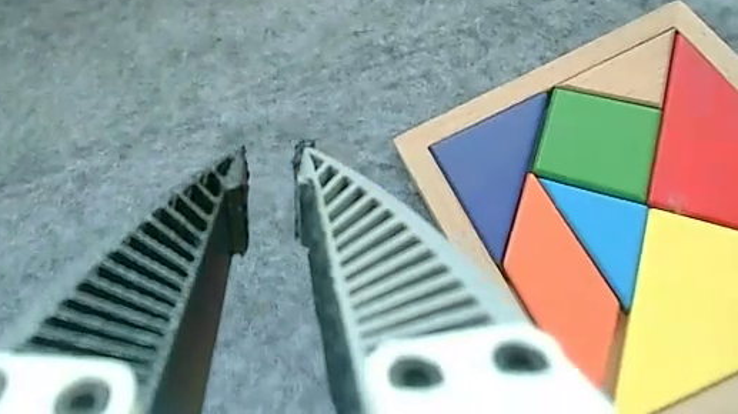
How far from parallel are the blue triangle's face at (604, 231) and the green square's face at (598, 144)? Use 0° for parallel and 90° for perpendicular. 1°.
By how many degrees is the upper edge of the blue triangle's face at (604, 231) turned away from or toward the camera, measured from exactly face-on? 16° away from the camera.
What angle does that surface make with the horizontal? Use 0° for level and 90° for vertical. 1°.
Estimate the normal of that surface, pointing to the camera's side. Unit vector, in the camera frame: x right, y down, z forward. (-0.15, -0.30, -0.94)
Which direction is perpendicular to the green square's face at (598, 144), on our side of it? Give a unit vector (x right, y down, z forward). (-0.15, -0.31, -0.94)
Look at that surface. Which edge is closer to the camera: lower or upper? The lower edge.
